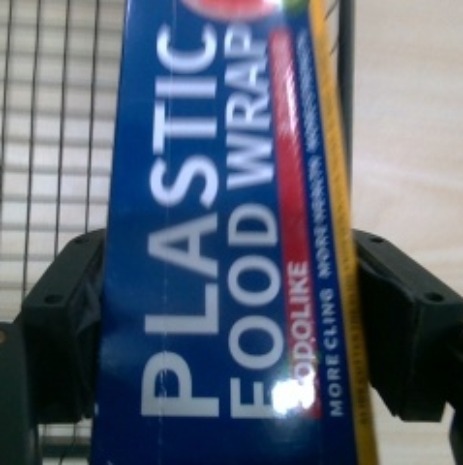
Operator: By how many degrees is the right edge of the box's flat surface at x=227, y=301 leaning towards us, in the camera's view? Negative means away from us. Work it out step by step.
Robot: Normal (right, down, forward): x=0.07, y=-0.29, z=-0.95
Result: -4
